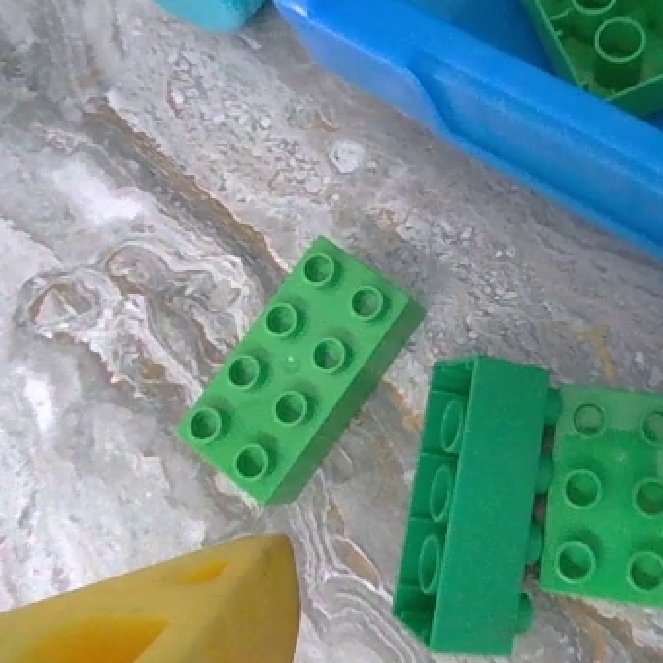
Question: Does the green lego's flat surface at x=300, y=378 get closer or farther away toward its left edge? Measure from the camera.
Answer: farther away

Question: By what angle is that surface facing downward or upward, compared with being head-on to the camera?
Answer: 8° upward

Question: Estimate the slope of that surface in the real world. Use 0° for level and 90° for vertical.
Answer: 1°

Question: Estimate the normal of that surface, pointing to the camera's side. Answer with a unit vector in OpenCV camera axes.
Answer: (-0.32, -0.18, -0.93)

